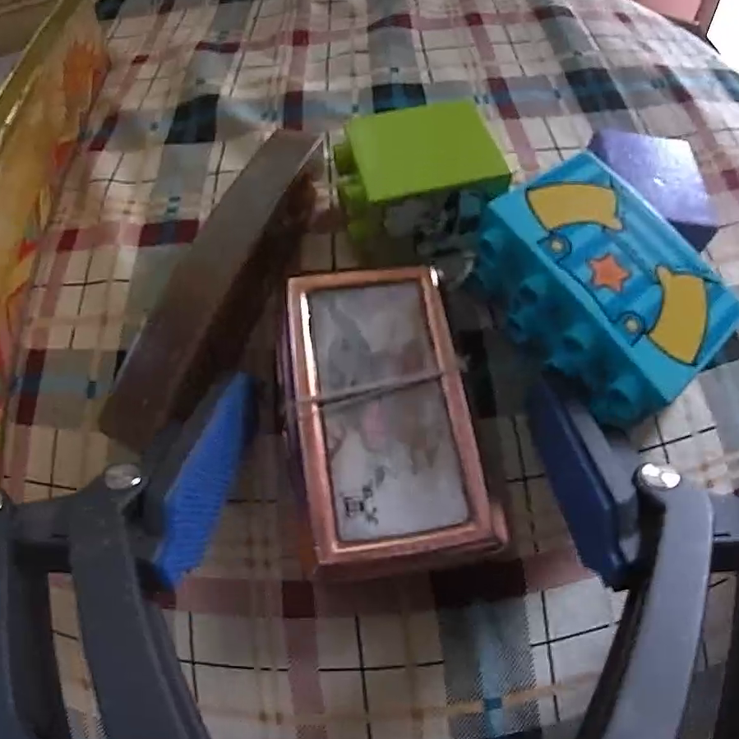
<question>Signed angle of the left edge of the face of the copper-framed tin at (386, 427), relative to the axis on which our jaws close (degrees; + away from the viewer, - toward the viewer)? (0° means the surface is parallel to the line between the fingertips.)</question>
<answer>-1</answer>
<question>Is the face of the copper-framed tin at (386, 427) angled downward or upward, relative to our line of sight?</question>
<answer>up</answer>
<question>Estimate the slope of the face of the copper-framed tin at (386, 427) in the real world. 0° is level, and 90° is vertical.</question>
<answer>3°</answer>
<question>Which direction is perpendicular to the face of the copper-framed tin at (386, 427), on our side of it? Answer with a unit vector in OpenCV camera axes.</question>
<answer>[-0.01, -0.37, -0.93]</answer>
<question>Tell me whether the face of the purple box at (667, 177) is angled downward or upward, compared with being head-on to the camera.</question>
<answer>up</answer>
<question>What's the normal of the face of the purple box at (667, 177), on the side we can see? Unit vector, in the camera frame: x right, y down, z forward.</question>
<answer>[-0.03, -0.35, -0.94]</answer>
